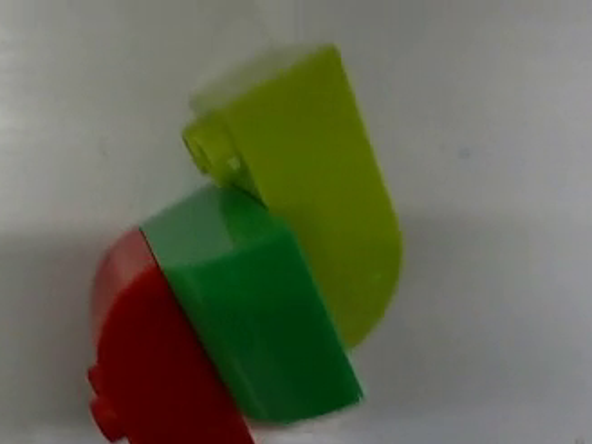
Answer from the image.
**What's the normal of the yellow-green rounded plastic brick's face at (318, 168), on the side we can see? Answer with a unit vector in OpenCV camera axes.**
(0.24, 0.11, -0.96)

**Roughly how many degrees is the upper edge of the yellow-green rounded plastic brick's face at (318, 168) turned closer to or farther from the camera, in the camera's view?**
Closer by 3°

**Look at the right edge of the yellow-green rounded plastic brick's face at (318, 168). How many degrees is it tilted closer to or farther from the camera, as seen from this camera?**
Farther by 15°

